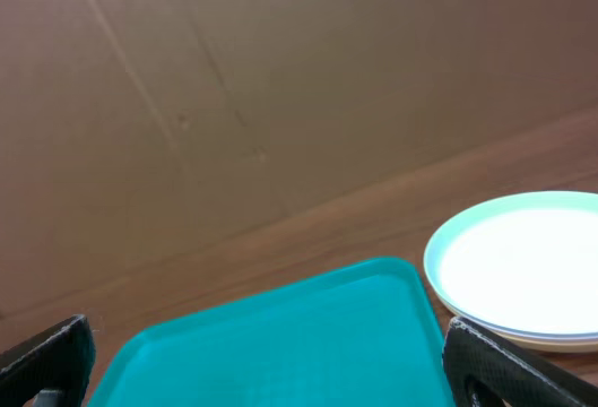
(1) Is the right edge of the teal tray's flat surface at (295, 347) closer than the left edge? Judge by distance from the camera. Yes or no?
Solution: yes
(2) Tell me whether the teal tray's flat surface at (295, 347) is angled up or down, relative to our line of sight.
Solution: up
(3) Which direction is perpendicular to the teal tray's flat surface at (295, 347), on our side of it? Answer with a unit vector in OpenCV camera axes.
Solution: [-0.42, -0.81, -0.41]
